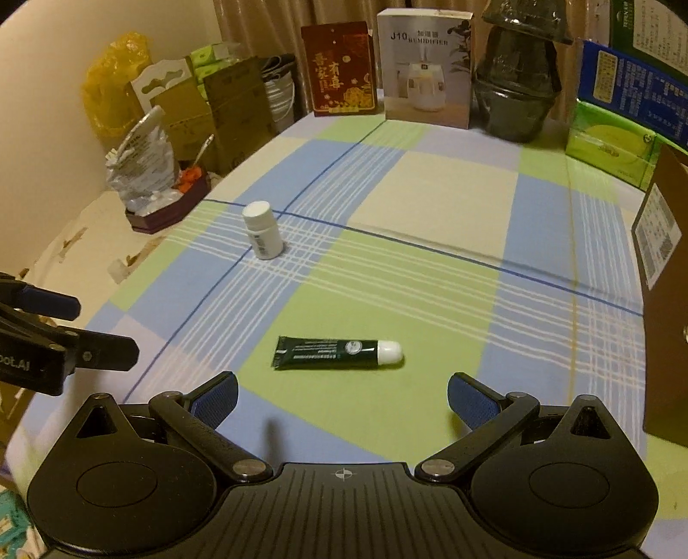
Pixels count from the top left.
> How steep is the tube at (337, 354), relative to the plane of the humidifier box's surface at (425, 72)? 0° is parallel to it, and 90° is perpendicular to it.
17°
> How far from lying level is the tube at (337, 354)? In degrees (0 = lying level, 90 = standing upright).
6°
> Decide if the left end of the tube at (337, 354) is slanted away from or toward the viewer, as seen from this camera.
Away
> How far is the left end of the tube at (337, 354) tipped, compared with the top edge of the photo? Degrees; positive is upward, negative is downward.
-1
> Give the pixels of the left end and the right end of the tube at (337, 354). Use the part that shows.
(271, 354) and (403, 352)
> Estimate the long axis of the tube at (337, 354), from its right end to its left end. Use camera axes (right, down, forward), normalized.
[-0.97, 0.07, 0.23]
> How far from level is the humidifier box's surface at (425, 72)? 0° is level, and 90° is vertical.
90°
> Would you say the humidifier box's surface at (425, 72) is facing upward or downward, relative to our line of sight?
Down
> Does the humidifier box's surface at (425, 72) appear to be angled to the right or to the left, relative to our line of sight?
Left
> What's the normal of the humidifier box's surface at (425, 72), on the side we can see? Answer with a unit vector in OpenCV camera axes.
[-0.39, 0.71, -0.59]
